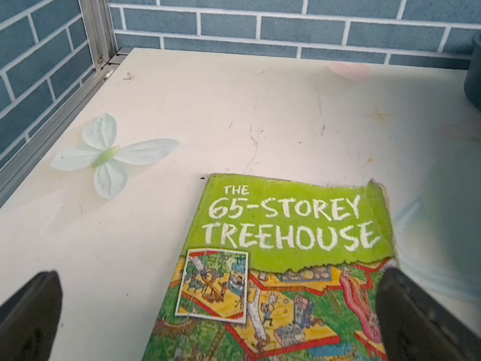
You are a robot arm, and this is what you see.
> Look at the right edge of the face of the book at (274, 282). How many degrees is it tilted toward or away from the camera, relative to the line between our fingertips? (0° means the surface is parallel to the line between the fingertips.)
2 degrees toward
